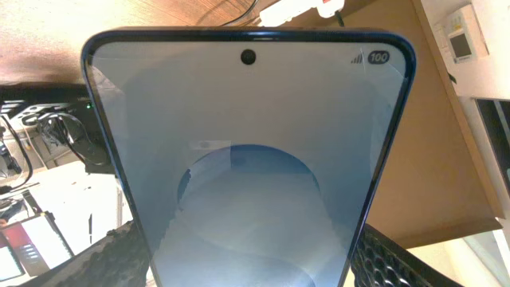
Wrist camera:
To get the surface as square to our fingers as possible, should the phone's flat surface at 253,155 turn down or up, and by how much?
turn it 2° up
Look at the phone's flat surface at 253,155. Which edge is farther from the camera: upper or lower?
lower
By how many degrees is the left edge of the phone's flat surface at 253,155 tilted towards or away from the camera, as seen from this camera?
0°
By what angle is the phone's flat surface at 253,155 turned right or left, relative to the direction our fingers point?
1° right
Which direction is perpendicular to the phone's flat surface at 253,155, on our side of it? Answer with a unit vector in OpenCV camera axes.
x=0.01, y=0.46, z=-0.89
